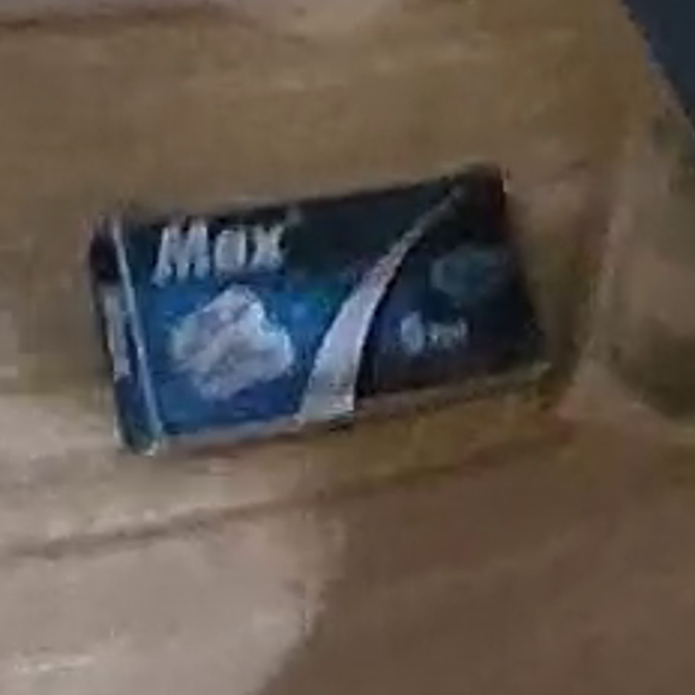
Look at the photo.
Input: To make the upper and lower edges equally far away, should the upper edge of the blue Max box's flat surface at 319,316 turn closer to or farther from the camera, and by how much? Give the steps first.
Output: Normal (right, down, forward): (0.33, -0.23, -0.91)
Result: Turn it 15° closer to the camera.
